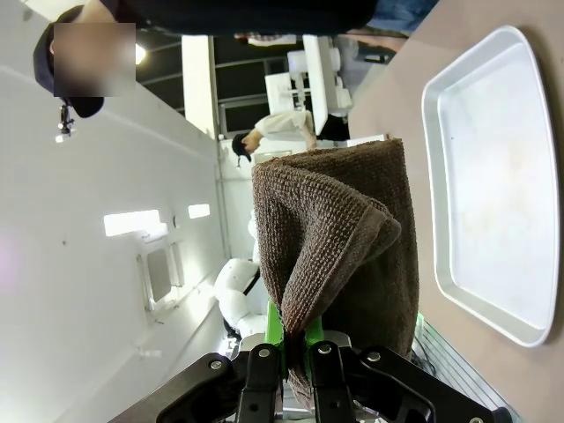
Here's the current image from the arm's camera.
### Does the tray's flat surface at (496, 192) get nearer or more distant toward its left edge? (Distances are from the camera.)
More distant

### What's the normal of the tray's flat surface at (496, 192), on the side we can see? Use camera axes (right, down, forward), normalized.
[-0.99, 0.11, 0.02]

